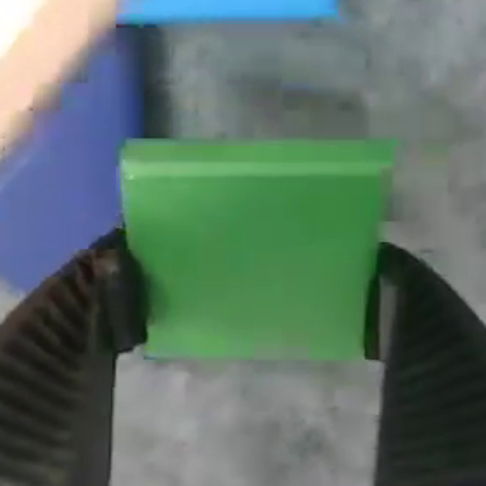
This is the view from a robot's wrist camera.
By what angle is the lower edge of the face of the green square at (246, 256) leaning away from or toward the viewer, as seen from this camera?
Away from the viewer by 41°
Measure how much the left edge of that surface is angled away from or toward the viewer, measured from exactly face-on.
Away from the viewer by 3°
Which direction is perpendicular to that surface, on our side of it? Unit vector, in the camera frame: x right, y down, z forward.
[-0.05, 0.64, -0.77]
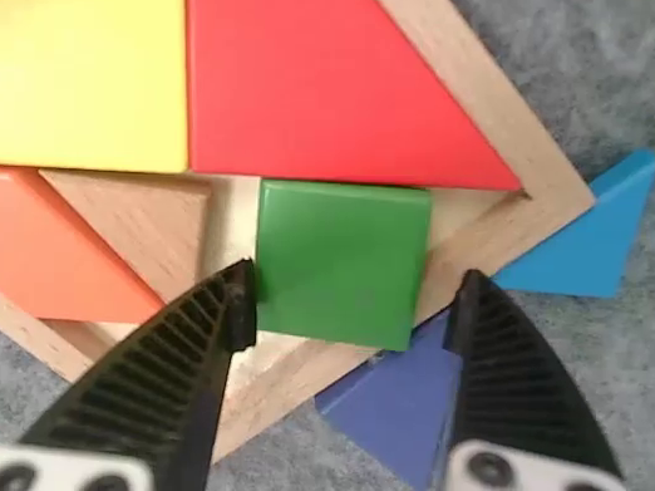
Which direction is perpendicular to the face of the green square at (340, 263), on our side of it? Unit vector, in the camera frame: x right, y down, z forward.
[-0.02, 0.45, -0.90]
